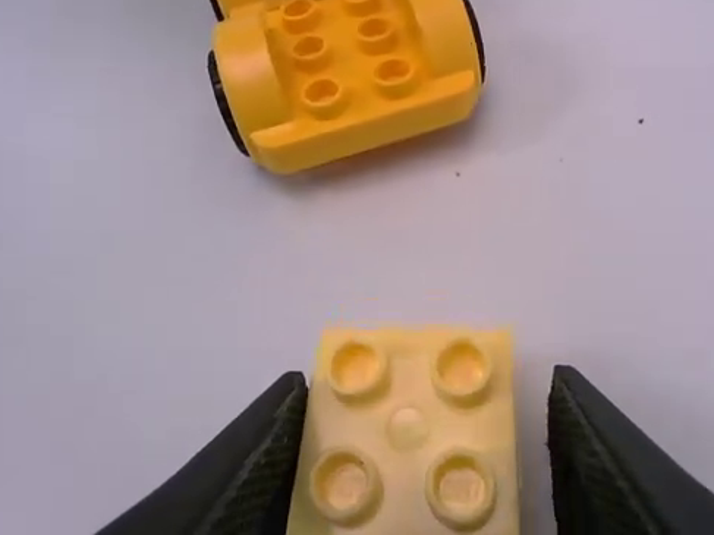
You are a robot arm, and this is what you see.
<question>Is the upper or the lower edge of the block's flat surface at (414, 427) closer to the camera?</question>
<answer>Lower</answer>
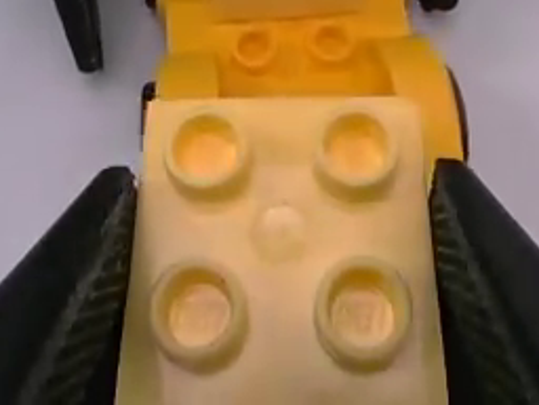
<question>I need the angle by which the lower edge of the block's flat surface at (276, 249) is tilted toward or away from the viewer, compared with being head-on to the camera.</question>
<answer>Toward by 8°</answer>
